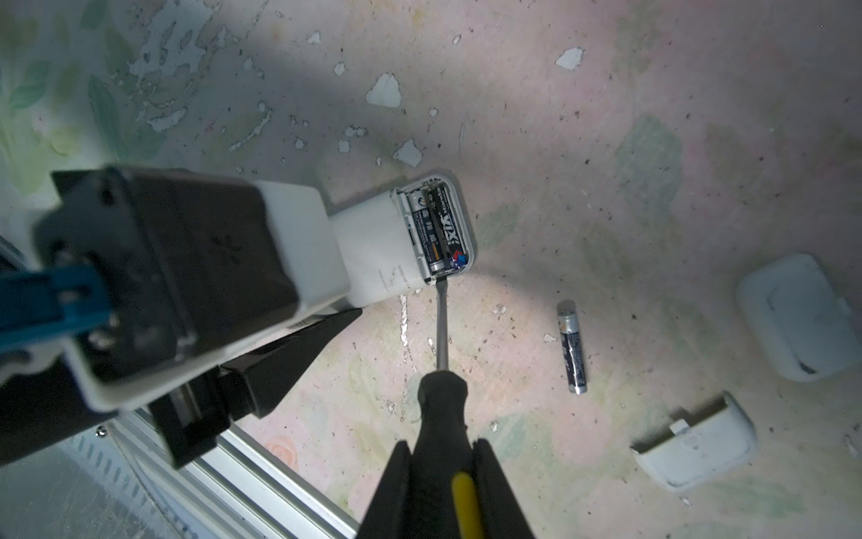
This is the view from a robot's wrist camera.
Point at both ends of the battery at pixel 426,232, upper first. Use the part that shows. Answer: 414,191 and 439,271
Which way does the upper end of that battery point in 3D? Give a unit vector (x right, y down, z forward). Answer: [-0.32, -0.95, 0.04]
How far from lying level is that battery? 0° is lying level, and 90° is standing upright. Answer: 3 deg
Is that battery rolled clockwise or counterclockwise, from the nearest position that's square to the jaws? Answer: Counterclockwise
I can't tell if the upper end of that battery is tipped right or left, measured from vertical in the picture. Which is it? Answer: Left
